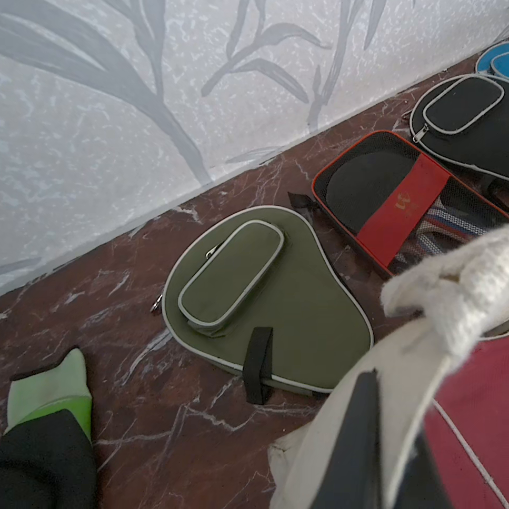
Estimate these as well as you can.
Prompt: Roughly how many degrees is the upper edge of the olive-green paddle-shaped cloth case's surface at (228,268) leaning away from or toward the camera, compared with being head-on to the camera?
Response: 30° away from the camera

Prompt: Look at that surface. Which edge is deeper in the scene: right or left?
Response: The left edge

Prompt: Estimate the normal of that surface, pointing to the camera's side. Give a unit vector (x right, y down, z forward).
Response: x=-0.33, y=-0.49, z=-0.81

